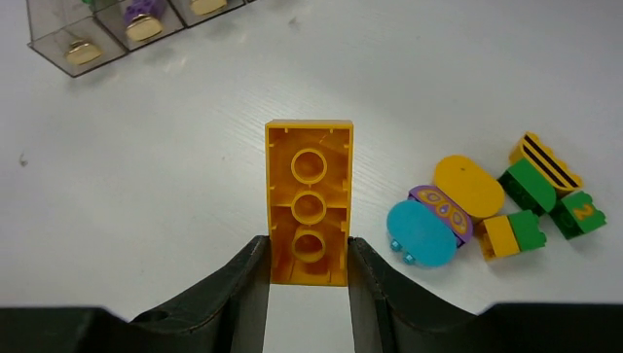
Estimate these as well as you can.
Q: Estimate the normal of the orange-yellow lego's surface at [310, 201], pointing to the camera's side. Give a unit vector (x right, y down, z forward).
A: x=-0.05, y=0.22, z=-0.97
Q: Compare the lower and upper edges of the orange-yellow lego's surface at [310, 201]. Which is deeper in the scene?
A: the lower edge
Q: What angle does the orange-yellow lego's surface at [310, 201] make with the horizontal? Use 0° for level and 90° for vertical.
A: 32°
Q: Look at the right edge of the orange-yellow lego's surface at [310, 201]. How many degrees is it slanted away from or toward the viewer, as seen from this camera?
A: 3° toward the viewer
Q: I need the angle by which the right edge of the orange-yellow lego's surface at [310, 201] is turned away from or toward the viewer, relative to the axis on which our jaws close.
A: 2° toward the viewer
